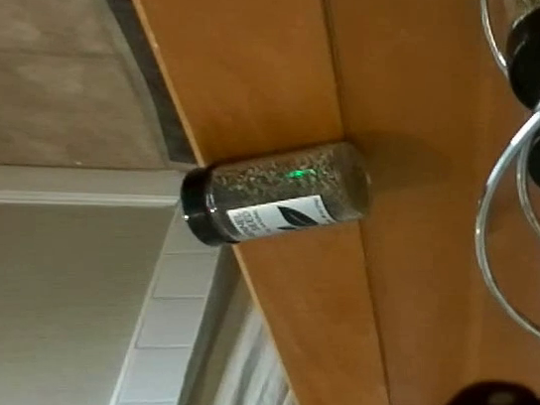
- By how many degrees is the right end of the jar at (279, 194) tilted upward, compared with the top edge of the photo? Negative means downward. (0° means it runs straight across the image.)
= 14
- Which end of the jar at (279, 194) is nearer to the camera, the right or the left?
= Right
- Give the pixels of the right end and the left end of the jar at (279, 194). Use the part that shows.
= (366, 173) and (184, 217)
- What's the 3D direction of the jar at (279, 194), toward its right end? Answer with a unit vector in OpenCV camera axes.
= x=0.88, y=-0.25, z=-0.40
